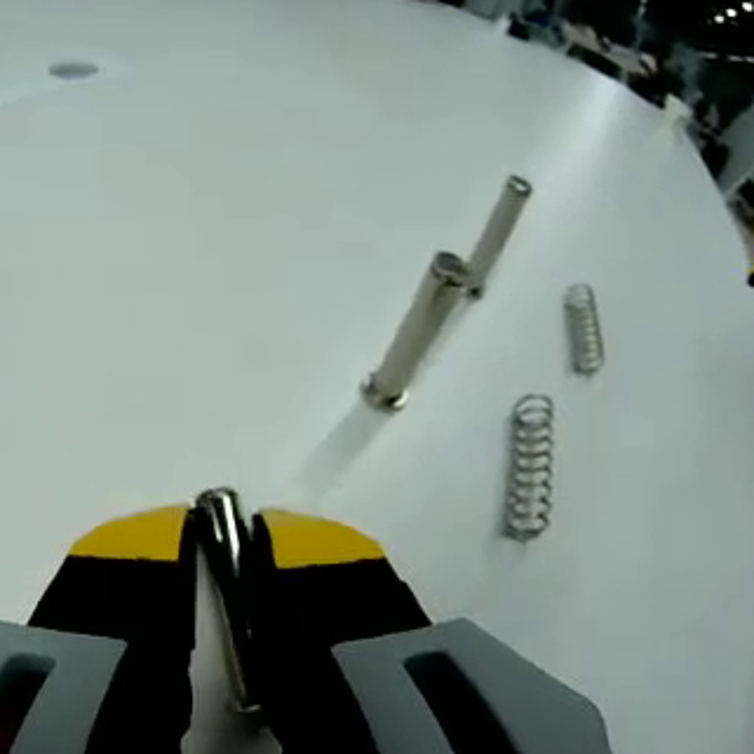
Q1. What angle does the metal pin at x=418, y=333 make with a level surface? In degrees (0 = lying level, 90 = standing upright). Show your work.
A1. Ends: lower x=373, y=407; upper x=458, y=257
Axis, upper to lower (right, down, forward): [-0.34, 0.60, 0.72]
Up: [0.33, -0.61, -0.72]
Result: 89°.

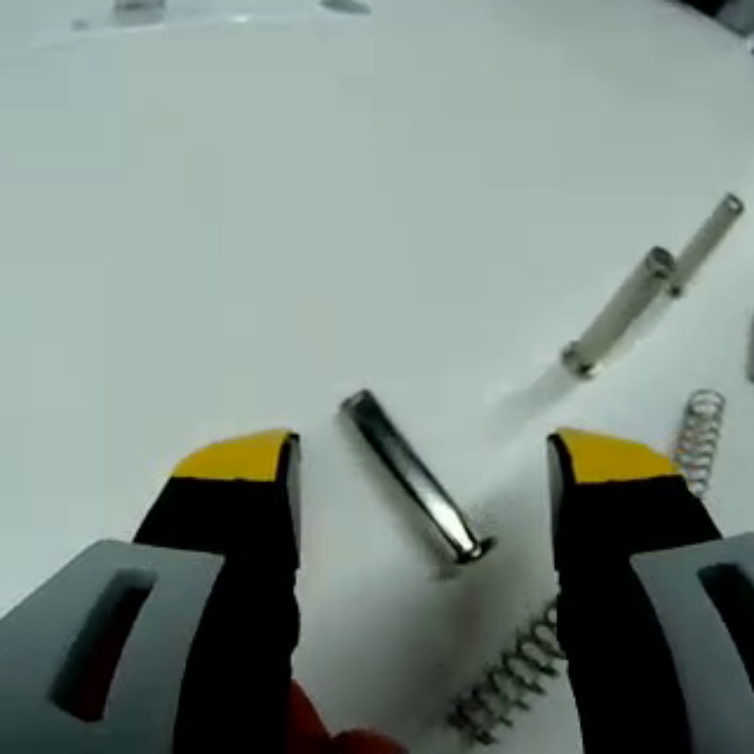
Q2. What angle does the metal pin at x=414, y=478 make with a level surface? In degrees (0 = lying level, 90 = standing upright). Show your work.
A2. Ends: upper x=352, y=395; lower x=480, y=557
Axis, lower to upper (right, down, forward): [-0.56, -0.76, 0.34]
Up: [0.21, -0.48, -0.85]
Result: 2°.

